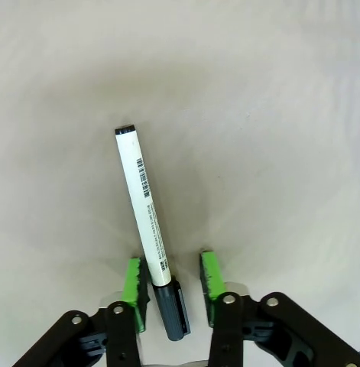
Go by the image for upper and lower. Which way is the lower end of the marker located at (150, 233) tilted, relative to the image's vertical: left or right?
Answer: right
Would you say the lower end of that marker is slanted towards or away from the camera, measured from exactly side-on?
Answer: away from the camera
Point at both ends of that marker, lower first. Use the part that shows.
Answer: (180, 339) and (123, 126)
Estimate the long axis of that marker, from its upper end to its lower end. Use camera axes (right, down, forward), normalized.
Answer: (0.20, 0.94, 0.29)
